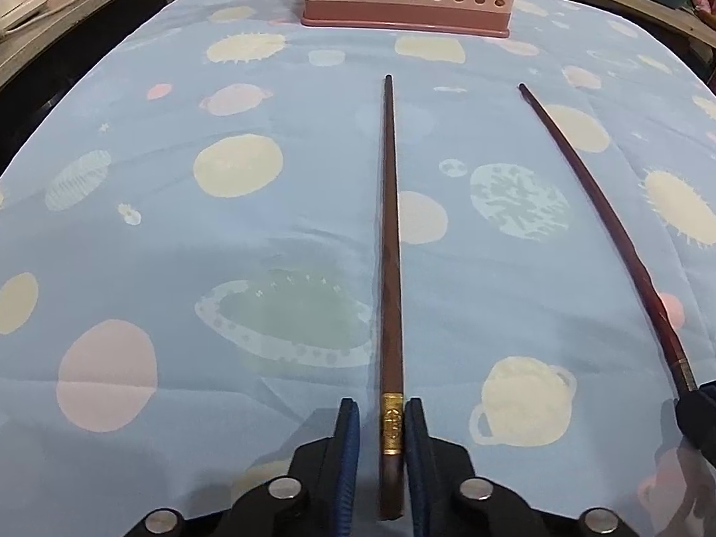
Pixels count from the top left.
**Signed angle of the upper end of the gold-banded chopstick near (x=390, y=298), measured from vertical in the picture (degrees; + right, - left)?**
-1

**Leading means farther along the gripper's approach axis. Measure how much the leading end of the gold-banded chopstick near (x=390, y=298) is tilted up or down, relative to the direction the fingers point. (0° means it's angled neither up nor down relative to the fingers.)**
up by 44 degrees

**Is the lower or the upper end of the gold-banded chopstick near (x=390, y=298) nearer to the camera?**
the lower end

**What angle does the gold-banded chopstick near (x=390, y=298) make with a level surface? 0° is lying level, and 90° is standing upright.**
1 degree

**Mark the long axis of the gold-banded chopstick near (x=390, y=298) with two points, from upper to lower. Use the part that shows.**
(x=387, y=75) and (x=391, y=520)

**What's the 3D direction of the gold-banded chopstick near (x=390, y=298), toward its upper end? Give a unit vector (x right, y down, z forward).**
(0.03, -0.81, 0.58)

